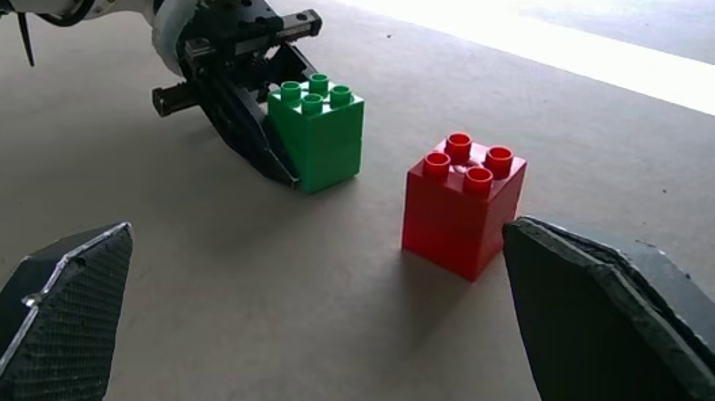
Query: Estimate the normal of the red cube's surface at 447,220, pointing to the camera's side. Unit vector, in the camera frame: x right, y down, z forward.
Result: x=-0.58, y=0.35, z=-0.74
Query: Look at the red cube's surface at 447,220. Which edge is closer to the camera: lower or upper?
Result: the upper edge
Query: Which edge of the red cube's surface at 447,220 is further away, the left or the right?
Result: the left edge
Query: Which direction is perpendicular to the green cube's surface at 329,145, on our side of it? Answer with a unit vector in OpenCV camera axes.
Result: x=0.50, y=0.52, z=-0.70
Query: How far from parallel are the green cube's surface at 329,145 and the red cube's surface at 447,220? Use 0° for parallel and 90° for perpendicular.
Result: 66°
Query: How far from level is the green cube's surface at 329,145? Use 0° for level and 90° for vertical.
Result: 87°
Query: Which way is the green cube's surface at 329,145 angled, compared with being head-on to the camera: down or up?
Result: down
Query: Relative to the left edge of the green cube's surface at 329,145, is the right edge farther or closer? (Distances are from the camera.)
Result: farther
